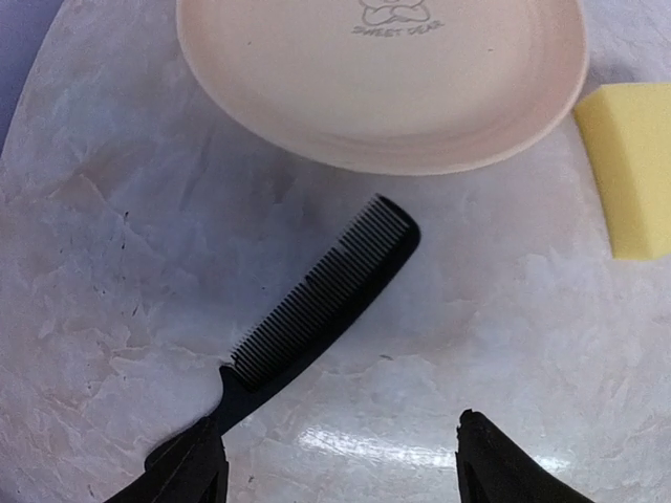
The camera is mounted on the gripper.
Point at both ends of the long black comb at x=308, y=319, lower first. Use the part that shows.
x=210, y=425 and x=404, y=212
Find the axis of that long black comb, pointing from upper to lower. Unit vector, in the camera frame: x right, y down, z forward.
[-0.67, 0.75, 0.00]
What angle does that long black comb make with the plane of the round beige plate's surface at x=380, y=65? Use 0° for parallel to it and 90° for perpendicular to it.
0°
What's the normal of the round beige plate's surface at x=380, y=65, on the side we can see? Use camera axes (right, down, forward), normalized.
[-0.03, -0.02, -1.00]
